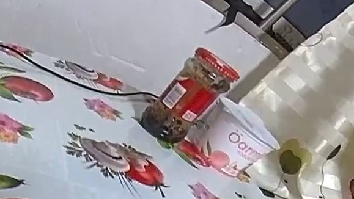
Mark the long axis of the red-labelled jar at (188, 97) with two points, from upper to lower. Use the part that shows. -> (224, 61) and (153, 135)
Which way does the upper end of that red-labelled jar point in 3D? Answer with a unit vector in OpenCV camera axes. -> (0.62, -0.75, -0.22)
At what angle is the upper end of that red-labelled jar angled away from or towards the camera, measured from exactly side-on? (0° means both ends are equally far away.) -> 12 degrees towards
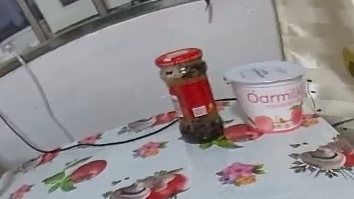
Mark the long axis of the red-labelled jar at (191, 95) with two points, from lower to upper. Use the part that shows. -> (204, 142) and (177, 49)
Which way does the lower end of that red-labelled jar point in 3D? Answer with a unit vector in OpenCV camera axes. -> (0.25, 0.92, 0.30)
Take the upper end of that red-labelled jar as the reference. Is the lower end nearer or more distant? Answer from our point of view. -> more distant
